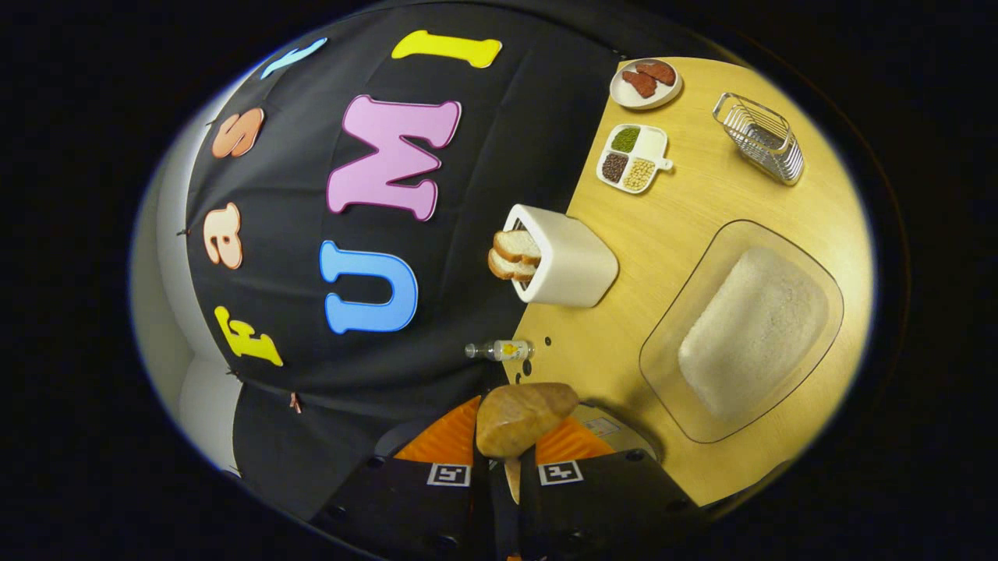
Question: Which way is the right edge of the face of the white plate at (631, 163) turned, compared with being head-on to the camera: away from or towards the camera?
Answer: Towards.

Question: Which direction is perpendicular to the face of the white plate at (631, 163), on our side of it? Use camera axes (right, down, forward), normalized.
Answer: [-0.94, -0.07, -0.34]

